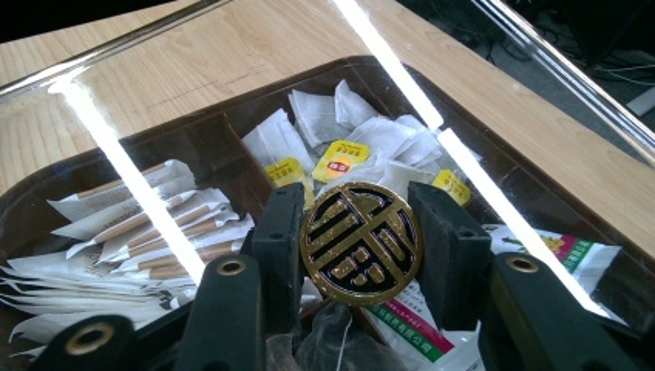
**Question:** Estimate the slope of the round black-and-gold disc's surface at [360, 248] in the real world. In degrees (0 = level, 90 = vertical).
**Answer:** 13°

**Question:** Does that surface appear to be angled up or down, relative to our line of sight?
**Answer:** up

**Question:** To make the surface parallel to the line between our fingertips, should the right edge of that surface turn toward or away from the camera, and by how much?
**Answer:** turn it 2° away from the camera

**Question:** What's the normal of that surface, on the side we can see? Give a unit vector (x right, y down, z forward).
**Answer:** x=-0.03, y=-0.40, z=-0.92

